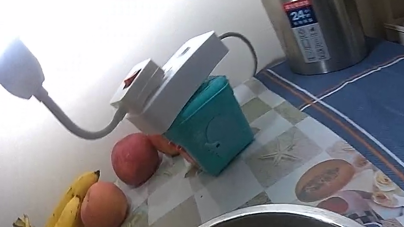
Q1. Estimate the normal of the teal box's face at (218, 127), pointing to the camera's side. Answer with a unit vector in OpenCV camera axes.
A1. [0.49, 0.15, -0.86]

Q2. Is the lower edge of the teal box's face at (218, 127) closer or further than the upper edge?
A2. further

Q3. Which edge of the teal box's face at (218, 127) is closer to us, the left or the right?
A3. left

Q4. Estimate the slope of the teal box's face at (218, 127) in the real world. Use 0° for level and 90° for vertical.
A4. 86 deg

